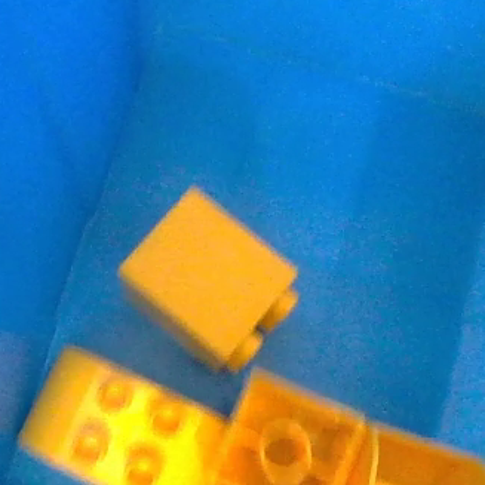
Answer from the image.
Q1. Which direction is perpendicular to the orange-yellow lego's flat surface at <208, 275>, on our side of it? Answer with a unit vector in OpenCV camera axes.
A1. x=0.13, y=-0.26, z=-0.96

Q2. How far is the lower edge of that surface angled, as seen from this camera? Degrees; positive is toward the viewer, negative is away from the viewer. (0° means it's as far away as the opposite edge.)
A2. 12

